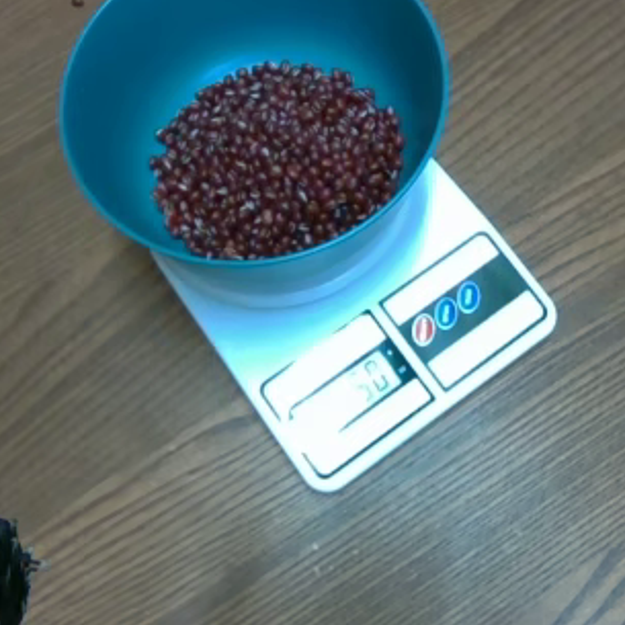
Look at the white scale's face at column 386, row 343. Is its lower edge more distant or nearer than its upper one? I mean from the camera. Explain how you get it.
Normal (right, down, forward): x=-0.05, y=-0.23, z=-0.97
Result: nearer
